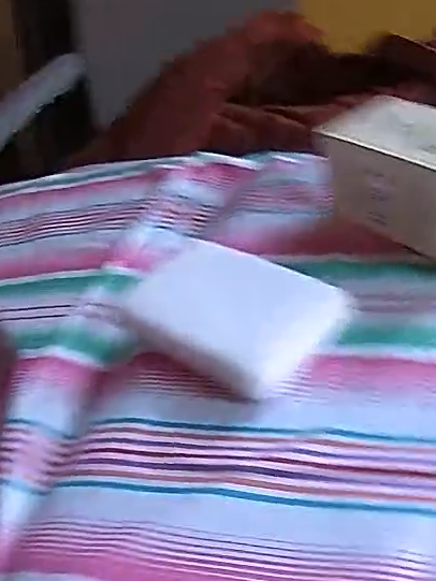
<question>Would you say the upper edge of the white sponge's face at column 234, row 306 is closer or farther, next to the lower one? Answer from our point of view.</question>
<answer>farther</answer>
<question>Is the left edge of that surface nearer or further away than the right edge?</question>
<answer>further away</answer>
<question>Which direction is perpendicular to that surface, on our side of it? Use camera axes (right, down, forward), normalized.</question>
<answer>(-0.29, -0.74, -0.61)</answer>
